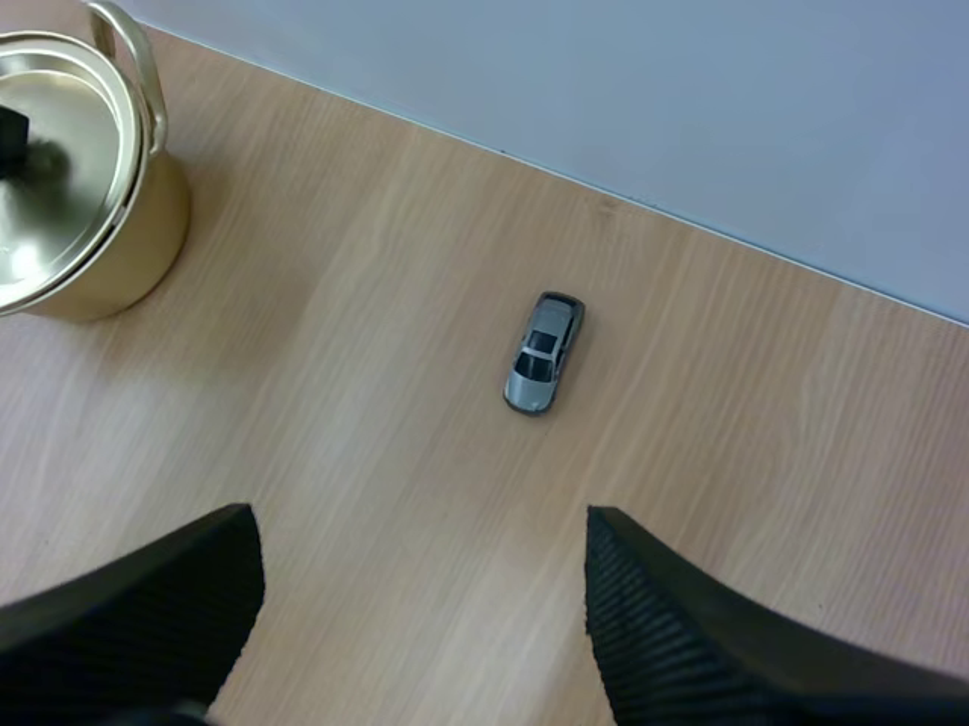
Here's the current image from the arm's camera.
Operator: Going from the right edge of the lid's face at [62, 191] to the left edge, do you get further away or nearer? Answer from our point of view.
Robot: Further away
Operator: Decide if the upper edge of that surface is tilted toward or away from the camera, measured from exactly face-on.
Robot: Away
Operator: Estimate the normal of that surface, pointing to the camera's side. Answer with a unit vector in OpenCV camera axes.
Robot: x=-0.08, y=-0.19, z=-0.98
